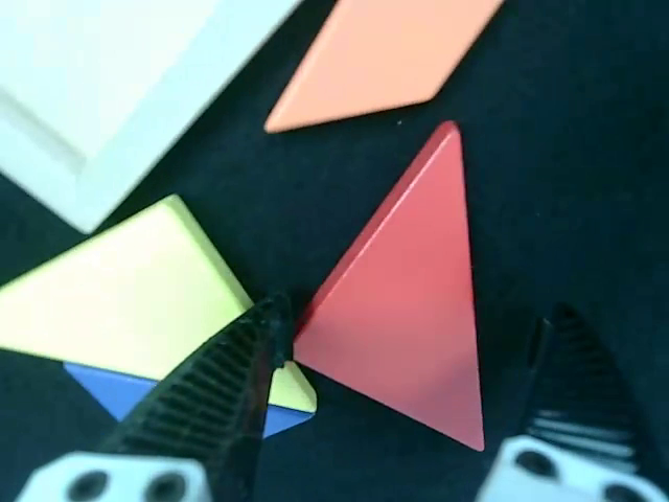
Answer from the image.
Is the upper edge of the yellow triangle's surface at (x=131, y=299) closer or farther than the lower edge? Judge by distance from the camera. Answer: Closer.
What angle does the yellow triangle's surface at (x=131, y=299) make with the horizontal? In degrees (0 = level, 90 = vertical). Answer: 2 degrees.
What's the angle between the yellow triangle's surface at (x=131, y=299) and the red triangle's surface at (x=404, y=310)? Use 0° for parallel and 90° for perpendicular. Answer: 2 degrees.
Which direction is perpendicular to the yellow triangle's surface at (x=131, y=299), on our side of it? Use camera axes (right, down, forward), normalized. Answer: [0.05, 0.44, -0.89]
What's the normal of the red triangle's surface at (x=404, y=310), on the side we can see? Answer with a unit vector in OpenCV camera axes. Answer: [0.09, 0.45, -0.89]
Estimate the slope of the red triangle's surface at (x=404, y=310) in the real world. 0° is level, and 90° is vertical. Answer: 2 degrees.
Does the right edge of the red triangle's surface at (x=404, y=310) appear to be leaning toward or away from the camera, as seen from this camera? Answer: Away.
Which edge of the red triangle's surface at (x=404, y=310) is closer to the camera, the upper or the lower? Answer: Upper.
